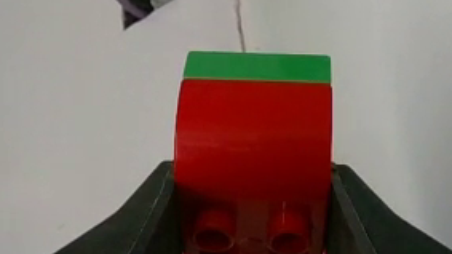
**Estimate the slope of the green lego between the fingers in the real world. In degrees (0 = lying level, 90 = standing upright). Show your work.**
Ends: right <330, 69>; left <184, 64>
Axis, left to right (right, down, forward): (1.00, 0.04, -0.08)
Up: (-0.63, -0.20, -0.75)
Result: 35 degrees.

